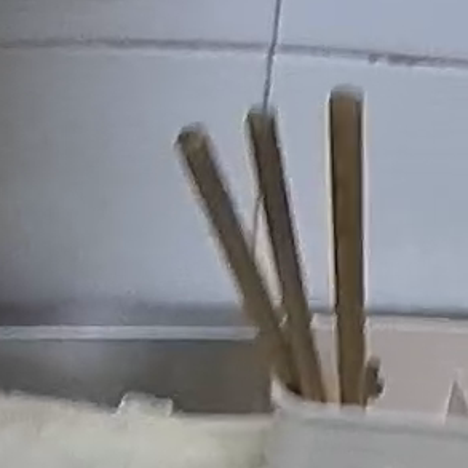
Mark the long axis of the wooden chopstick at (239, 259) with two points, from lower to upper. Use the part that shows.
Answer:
(293, 391) and (187, 126)
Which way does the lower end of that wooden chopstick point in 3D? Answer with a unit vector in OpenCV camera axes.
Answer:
(0.31, 0.77, 0.56)
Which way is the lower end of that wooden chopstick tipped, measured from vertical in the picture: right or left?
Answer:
right
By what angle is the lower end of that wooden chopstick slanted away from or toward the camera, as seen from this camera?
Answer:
36° away
